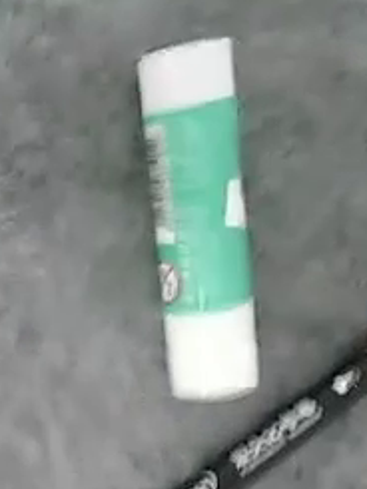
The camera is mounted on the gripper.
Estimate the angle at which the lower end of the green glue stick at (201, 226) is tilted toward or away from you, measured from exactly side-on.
away from me by 6°
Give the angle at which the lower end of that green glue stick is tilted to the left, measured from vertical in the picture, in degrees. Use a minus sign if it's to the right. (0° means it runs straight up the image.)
-6
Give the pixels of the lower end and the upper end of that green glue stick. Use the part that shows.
(220, 399) and (181, 43)
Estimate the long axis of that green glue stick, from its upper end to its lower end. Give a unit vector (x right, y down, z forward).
x=0.14, y=0.98, z=0.12
